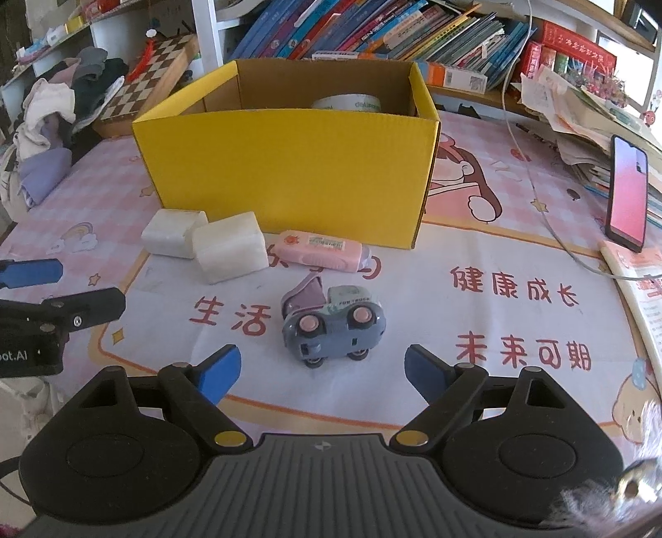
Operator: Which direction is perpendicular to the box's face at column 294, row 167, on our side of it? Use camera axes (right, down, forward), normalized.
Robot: [-0.17, 0.76, -0.63]
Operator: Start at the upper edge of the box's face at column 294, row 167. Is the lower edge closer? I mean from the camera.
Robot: No.
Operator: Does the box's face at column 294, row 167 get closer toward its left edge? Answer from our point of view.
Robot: No.
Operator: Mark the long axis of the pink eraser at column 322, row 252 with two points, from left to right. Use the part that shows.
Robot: column 274, row 243 and column 369, row 261
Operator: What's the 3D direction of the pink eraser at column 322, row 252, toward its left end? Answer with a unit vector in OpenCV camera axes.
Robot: [-0.98, -0.19, 0.03]
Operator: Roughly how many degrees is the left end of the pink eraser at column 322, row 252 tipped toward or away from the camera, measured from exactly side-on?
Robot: Away from the camera by 4°.
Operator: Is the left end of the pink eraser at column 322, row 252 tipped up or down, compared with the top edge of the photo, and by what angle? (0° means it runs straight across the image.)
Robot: Up by 11°.
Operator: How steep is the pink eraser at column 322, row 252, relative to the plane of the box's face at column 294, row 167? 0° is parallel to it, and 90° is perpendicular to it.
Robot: 0°.
